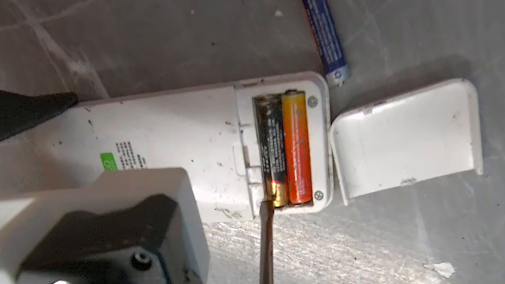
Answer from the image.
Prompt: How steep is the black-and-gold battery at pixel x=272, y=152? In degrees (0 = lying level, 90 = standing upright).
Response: 0 degrees

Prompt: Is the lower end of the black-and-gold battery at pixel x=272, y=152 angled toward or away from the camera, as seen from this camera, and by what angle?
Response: 13 degrees away from the camera

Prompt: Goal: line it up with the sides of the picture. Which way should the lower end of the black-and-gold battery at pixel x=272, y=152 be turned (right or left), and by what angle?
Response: Turn it 6 degrees left

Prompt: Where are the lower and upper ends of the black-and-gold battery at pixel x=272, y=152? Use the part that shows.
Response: x=278, y=207 and x=266, y=94

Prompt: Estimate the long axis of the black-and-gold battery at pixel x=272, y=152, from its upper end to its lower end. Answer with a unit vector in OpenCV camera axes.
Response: x=0.14, y=0.97, z=0.19

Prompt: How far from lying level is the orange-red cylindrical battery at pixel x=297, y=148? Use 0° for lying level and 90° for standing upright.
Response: 2 degrees

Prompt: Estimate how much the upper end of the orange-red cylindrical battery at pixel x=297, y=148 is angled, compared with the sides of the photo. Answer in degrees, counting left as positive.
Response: 4

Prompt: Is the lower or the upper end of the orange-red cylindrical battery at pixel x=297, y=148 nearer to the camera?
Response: The upper end

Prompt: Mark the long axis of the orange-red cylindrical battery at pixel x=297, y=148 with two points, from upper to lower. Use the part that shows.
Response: x=293, y=89 and x=301, y=204

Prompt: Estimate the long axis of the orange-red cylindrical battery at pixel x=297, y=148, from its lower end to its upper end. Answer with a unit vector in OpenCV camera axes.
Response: x=-0.12, y=-0.97, z=-0.22

